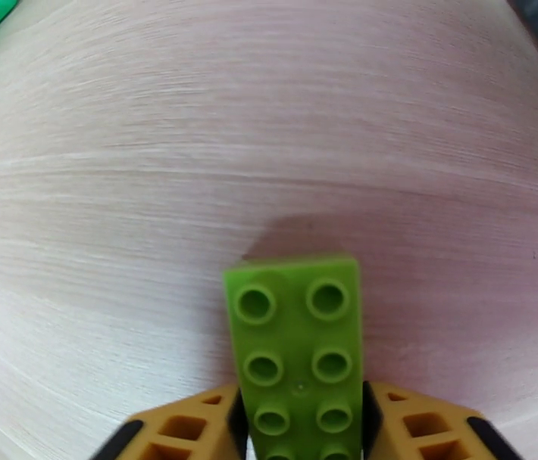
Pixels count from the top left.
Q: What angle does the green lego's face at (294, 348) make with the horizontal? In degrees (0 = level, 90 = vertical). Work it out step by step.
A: Normal (right, down, forward): x=-0.11, y=0.01, z=-0.99
Up: x=-0.13, y=0.05, z=-0.99
Result: 3 deg.
